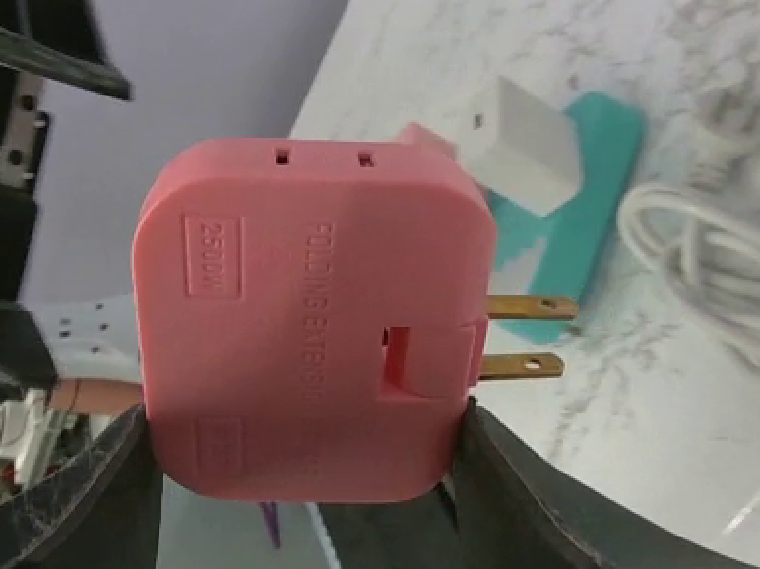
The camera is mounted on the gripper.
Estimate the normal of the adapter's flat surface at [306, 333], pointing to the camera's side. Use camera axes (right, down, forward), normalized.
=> [0.09, 0.50, -0.86]
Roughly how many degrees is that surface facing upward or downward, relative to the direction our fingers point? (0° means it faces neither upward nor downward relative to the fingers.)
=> up by 17 degrees
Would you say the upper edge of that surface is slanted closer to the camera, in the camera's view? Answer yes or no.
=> yes
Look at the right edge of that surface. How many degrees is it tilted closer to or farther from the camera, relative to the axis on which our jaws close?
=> farther by 1 degree
